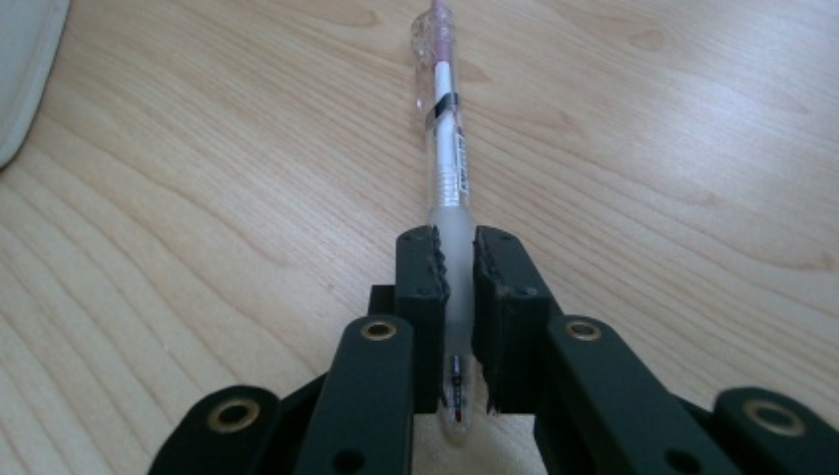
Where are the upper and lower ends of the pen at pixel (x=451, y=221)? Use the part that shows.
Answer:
(x=429, y=1) and (x=471, y=435)
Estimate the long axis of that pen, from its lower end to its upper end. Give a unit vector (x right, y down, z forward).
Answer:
[-0.05, -0.90, 0.43]
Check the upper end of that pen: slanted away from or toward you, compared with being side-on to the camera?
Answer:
away from me
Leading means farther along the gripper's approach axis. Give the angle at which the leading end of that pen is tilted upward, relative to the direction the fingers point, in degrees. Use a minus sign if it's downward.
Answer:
47
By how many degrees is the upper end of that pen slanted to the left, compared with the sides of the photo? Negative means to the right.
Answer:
6
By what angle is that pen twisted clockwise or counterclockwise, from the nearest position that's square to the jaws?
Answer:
4 deg counterclockwise
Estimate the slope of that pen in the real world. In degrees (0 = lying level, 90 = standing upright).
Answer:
3 deg
